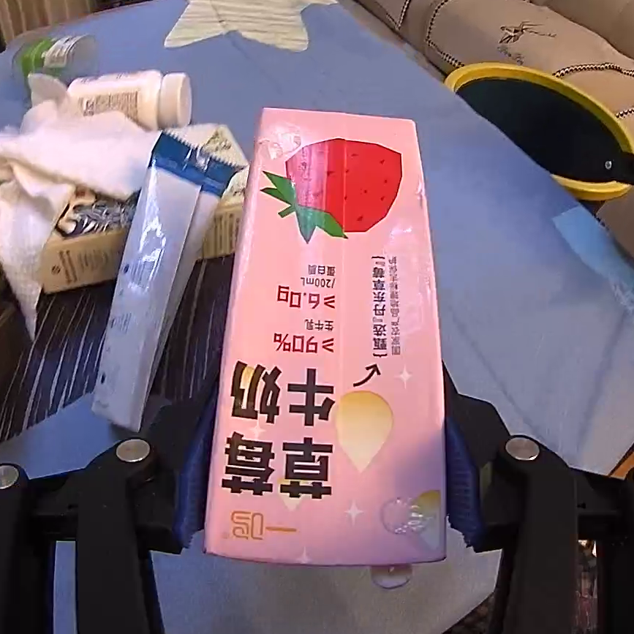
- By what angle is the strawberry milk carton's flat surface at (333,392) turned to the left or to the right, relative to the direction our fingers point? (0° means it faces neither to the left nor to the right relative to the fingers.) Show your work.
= Normal (right, down, forward): x=0.07, y=-0.36, z=-0.93
Fingers: x=-0.01, y=-0.39, z=0.92
Result: Right by 5°
